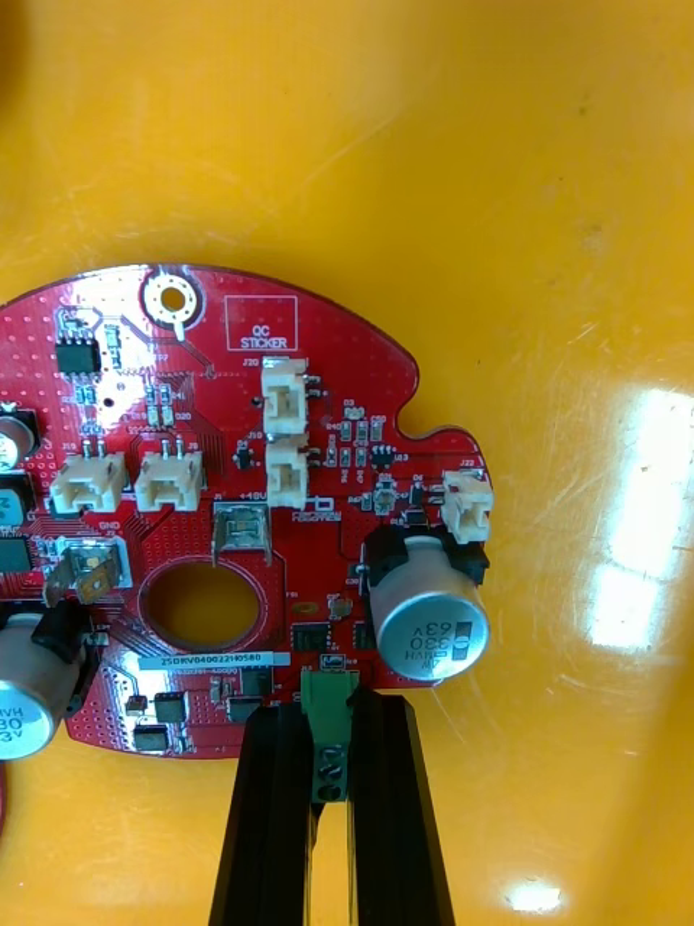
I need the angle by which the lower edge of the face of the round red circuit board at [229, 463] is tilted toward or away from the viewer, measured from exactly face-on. away from the viewer by 22°
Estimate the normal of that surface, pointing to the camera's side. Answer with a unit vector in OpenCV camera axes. (0.11, 0.37, -0.92)
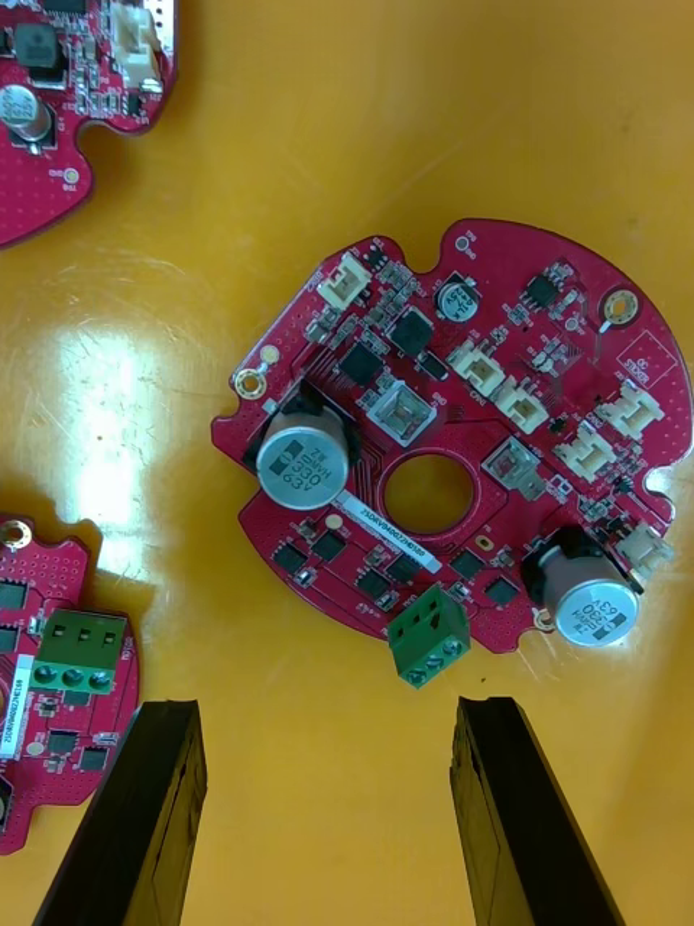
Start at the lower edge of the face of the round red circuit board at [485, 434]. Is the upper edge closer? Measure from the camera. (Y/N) Y
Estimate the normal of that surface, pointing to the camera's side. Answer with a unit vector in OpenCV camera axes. (-0.02, 0.41, -0.91)
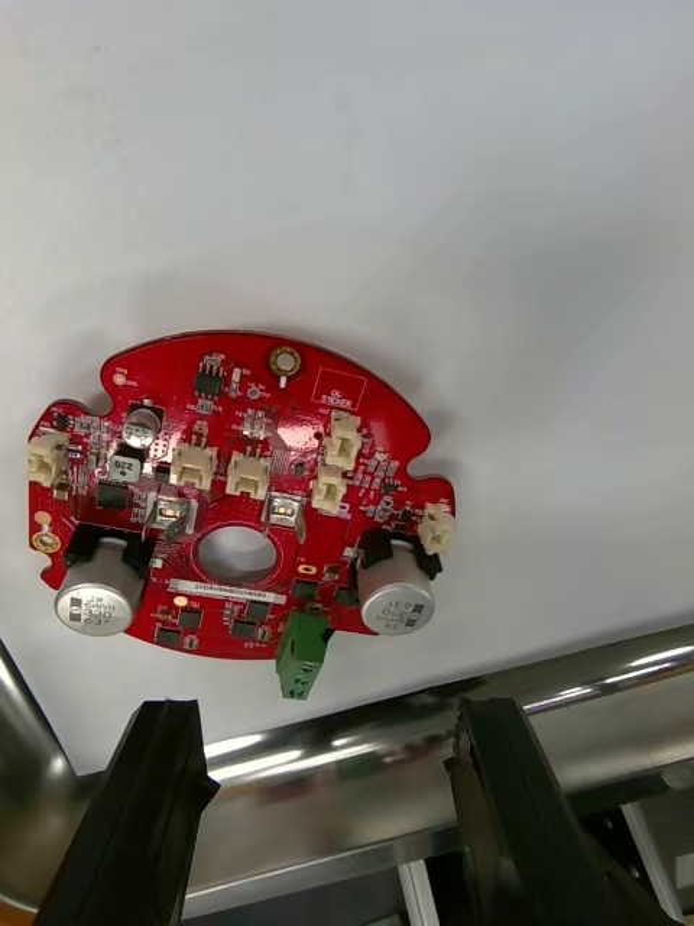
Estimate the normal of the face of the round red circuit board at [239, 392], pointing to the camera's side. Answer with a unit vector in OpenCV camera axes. (0.08, 0.55, -0.83)
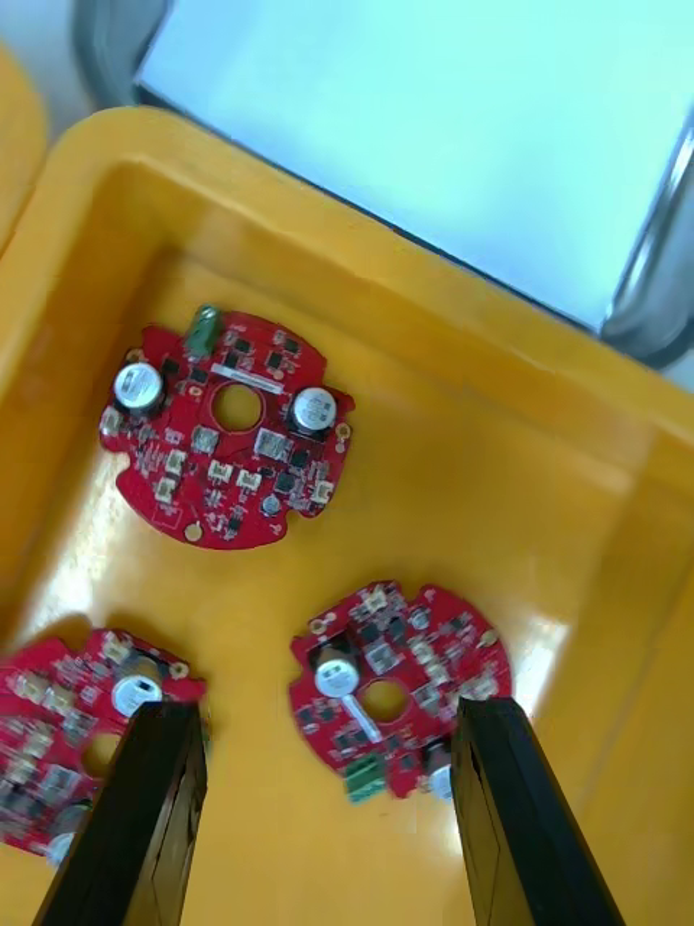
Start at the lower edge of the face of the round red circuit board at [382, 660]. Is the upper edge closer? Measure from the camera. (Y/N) Y
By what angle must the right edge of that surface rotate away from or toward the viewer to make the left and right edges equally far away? turn it toward the viewer by 4°
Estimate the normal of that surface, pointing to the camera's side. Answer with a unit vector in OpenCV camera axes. (0.01, 0.16, -0.99)
